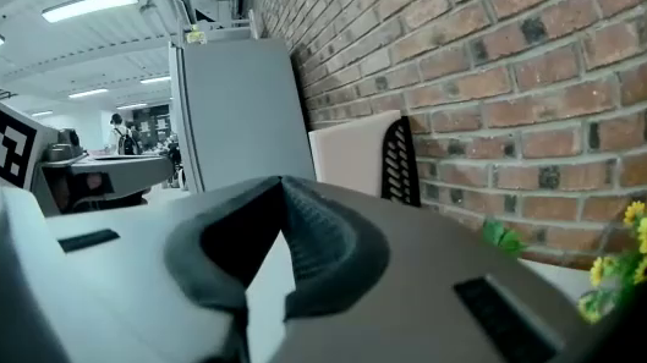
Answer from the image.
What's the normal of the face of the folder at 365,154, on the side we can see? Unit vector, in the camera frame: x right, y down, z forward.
[0.31, 0.24, -0.92]

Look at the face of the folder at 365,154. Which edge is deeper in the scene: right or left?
Right.

